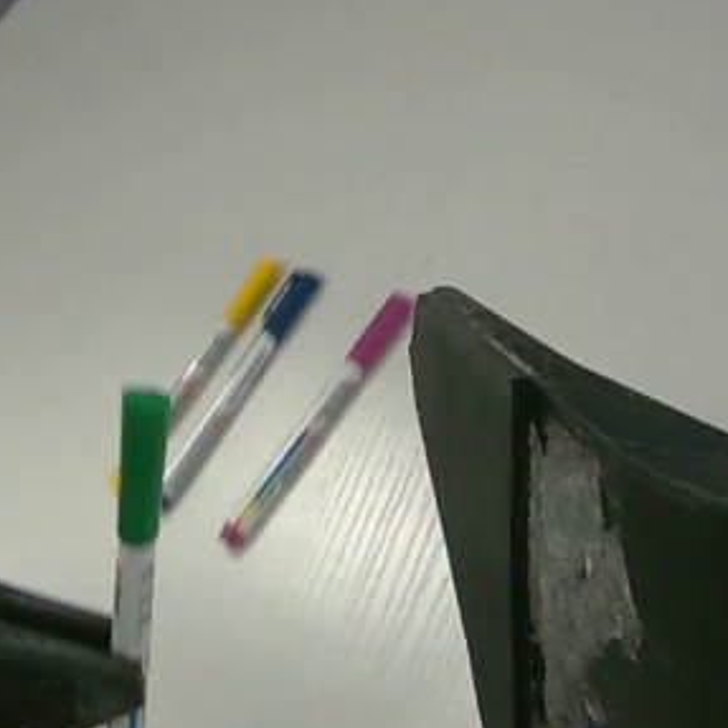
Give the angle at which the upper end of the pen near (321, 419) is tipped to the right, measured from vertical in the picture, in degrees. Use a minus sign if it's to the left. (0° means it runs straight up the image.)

35

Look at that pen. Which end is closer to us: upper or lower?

lower

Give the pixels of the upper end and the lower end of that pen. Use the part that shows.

(407, 295) and (232, 547)

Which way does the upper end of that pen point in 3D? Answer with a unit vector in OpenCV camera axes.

(0.55, -0.79, 0.26)

